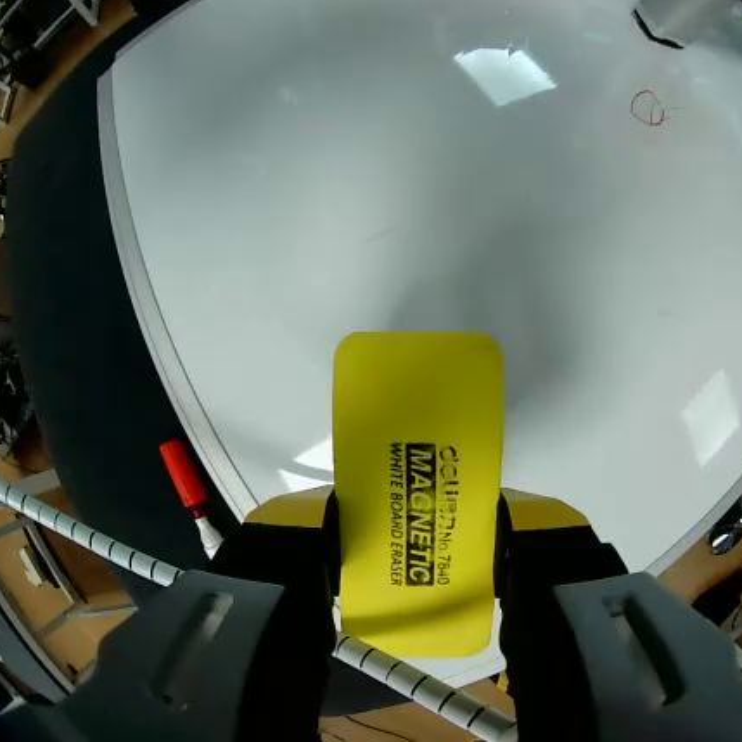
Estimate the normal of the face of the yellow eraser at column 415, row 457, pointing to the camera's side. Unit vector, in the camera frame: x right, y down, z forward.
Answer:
[-0.10, -0.12, -0.99]
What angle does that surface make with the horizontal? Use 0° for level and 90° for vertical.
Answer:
10 degrees
